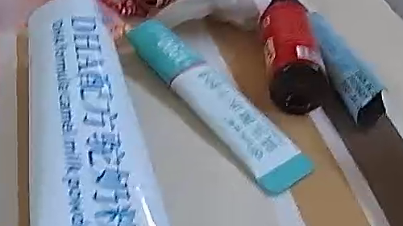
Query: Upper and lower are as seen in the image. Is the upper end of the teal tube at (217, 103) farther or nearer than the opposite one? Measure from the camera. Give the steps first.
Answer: Ends: upper (136, 21); lower (294, 188)
Axis, lower to upper (right, down, forward): x=-0.61, y=-0.66, z=0.43
Result: farther
